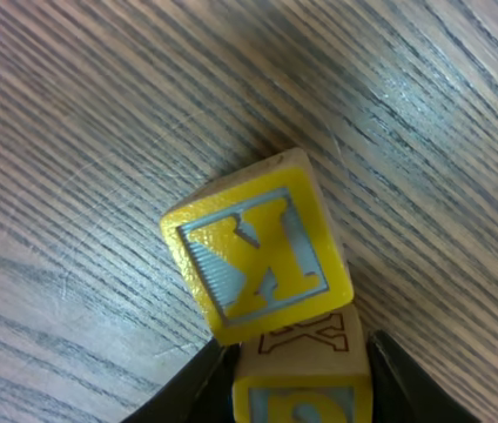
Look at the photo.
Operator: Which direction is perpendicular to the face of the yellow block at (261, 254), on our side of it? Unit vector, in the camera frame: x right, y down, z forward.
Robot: [-0.14, 0.25, -0.96]
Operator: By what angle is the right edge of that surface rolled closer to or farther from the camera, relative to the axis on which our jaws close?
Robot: 0 degrees
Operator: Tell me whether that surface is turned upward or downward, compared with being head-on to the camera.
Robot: down
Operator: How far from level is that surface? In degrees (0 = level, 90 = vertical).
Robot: 0 degrees
